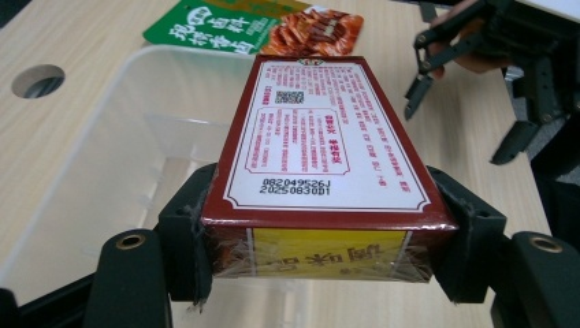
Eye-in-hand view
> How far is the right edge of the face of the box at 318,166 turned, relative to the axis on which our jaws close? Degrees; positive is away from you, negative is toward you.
0
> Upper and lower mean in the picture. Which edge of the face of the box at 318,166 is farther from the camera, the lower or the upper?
The upper edge
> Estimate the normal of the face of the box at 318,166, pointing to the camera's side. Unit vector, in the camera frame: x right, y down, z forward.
[0.01, -0.75, -0.66]
